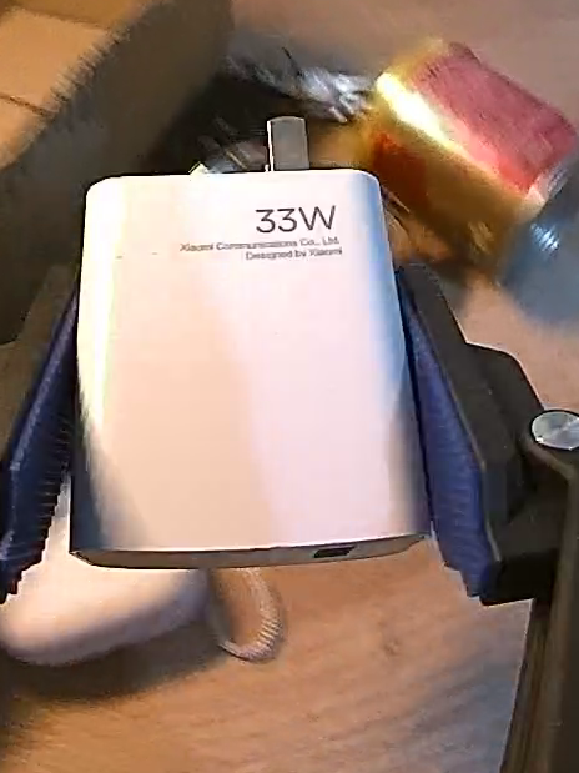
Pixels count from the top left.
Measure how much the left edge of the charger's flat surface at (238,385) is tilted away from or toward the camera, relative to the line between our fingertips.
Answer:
0°.
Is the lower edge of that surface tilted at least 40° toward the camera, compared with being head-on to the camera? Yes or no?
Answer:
No.
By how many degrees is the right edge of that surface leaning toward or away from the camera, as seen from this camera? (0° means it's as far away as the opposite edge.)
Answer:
0°.
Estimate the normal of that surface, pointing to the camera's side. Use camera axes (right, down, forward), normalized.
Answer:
x=0.06, y=-0.27, z=-0.96
